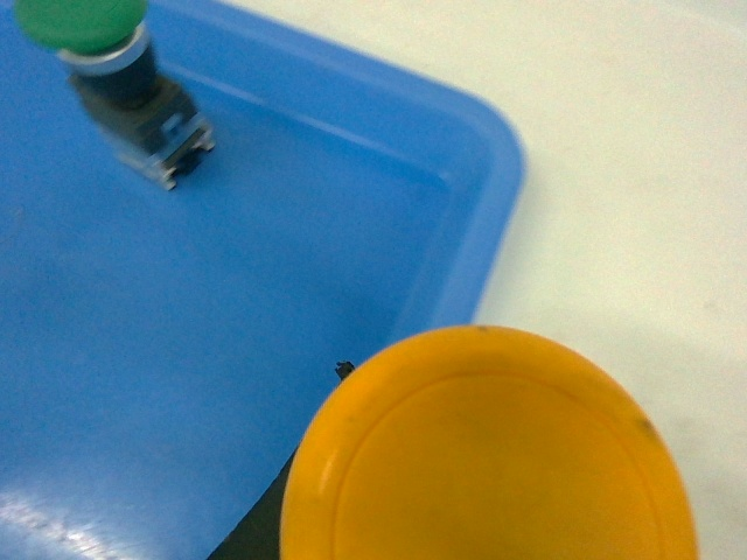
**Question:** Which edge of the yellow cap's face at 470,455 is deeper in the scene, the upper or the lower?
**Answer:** the upper edge

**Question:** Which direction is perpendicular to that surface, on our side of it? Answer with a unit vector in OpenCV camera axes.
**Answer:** [-0.01, -0.50, -0.87]

